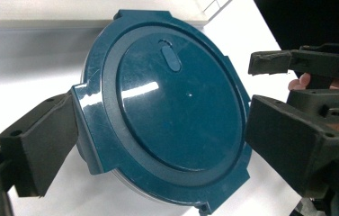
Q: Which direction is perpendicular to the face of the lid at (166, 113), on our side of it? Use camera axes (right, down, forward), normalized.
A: x=0.55, y=-0.32, z=-0.77
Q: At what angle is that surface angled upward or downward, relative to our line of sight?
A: upward by 20 degrees
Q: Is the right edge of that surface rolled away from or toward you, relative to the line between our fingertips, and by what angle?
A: away from me by 28 degrees
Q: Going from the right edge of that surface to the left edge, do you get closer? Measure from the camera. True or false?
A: true
